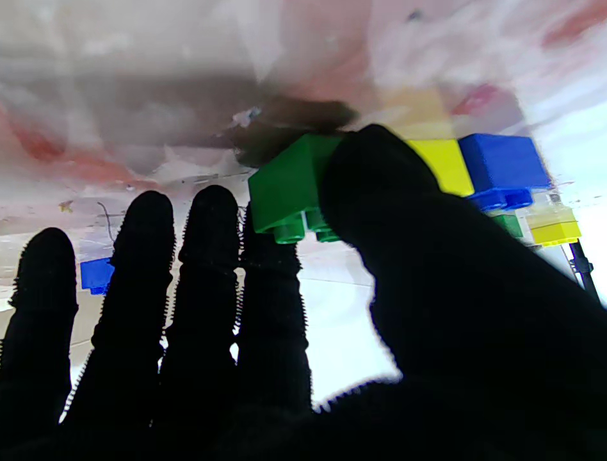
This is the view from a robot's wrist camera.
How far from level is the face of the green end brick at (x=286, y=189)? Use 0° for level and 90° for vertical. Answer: 84 degrees
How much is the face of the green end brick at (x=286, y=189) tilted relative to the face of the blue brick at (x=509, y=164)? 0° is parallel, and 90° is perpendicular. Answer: 82 degrees
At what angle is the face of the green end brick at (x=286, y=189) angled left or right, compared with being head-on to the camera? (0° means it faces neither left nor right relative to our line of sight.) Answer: 46 degrees left
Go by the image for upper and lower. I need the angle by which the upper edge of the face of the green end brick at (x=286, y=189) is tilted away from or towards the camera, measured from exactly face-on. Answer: 3 degrees towards the camera
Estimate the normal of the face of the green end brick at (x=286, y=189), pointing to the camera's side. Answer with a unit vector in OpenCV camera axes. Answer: [-0.69, 0.10, -0.72]
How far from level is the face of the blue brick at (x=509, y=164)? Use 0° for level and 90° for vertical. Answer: 88 degrees
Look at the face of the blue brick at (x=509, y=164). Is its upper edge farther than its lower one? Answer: yes
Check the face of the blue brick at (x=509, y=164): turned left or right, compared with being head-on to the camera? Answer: right
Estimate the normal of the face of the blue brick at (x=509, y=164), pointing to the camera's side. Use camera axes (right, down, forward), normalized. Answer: [0.57, -0.24, -0.78]
